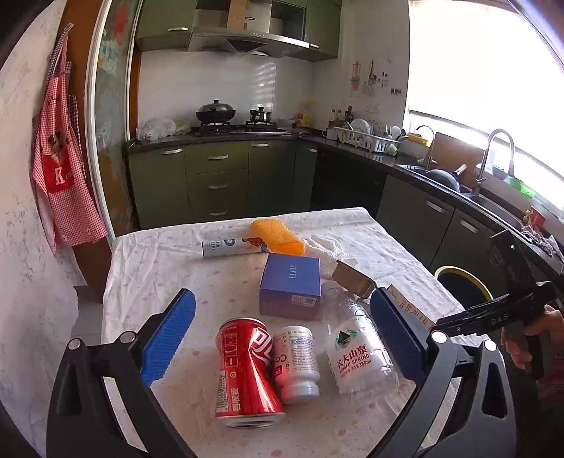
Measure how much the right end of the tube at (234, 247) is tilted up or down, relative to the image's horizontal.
4 degrees up

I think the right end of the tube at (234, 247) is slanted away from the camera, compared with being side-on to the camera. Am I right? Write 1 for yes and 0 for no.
1

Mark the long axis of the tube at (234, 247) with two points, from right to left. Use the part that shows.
(267, 244) and (201, 249)

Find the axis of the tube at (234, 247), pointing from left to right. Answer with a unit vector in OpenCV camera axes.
[0.89, -0.04, 0.46]

